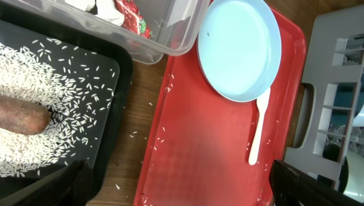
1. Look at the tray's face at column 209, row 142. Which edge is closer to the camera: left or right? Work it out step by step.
Normal (right, down, forward): x=0.44, y=0.09, z=-0.89
Result: left
